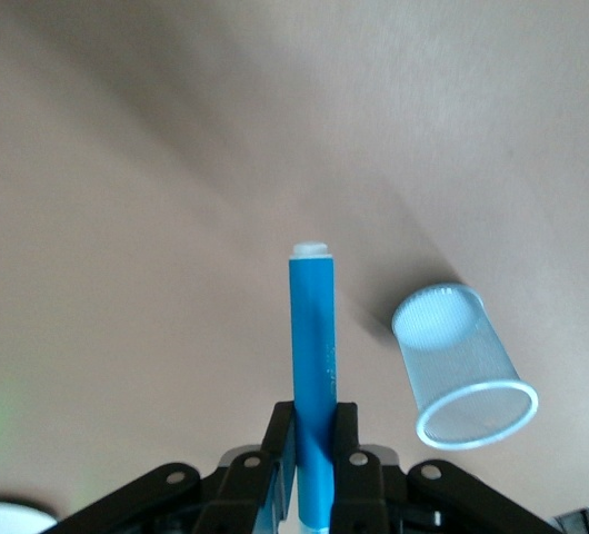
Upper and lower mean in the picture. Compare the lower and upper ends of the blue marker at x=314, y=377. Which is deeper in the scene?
Lower.

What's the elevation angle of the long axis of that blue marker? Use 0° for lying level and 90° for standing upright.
35°.

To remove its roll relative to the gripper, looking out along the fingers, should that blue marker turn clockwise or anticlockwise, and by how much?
0°.

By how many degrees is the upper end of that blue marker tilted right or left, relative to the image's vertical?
Left by 1°.

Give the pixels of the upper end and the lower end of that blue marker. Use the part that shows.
x=311, y=242 and x=316, y=532

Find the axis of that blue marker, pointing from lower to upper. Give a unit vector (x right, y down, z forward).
(-0.02, -1.00, -0.09)

